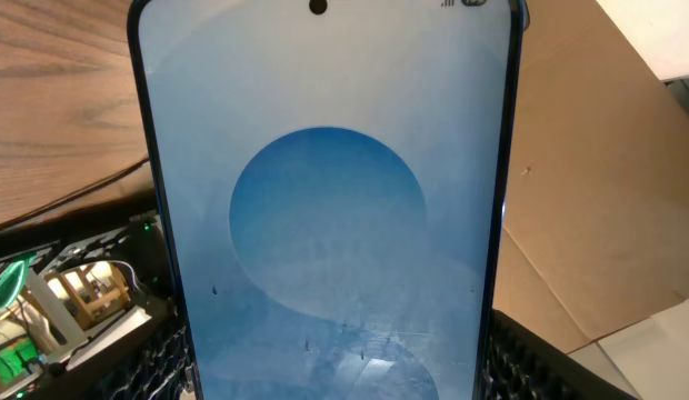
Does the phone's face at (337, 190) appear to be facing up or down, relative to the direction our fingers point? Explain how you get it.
Normal (right, down, forward): [-0.01, 0.27, -0.96]
Fingers: [-0.02, -0.44, 0.90]
Result: up
